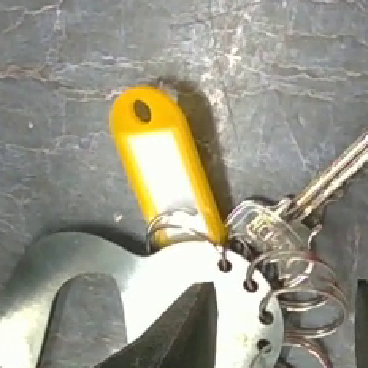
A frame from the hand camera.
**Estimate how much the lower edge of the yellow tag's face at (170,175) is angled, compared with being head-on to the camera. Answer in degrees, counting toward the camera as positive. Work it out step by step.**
Normal (right, down, forward): [-0.38, 0.39, -0.84]
Result: -24

